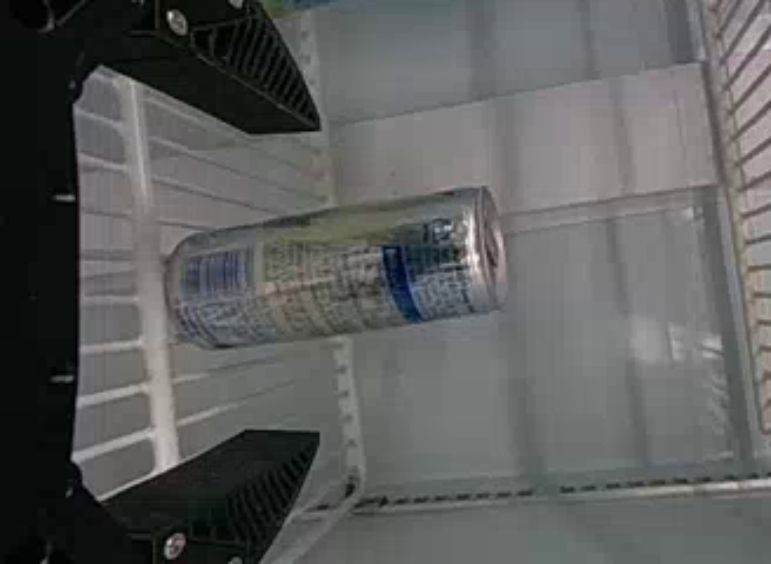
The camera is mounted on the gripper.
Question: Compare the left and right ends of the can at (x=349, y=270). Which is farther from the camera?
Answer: Left.

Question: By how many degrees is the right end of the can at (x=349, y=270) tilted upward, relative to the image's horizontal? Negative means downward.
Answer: 10

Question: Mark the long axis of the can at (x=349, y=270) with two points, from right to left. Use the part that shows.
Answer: (x=502, y=243) and (x=168, y=304)

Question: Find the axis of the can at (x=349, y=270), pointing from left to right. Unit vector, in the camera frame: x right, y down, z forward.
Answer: x=0.92, y=-0.17, z=-0.35

